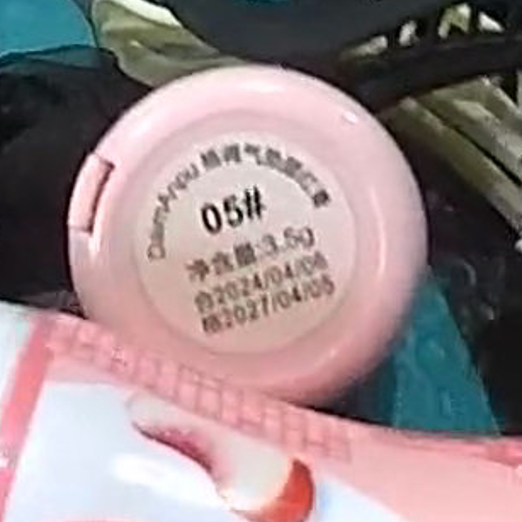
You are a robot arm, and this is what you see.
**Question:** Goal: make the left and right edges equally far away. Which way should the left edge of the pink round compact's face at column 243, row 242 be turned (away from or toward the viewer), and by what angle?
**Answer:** turn it away from the viewer by 2 deg

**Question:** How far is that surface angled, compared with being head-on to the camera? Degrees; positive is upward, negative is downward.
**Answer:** -1

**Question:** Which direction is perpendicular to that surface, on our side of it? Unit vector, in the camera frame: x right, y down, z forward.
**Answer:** x=0.05, y=0.03, z=-1.00

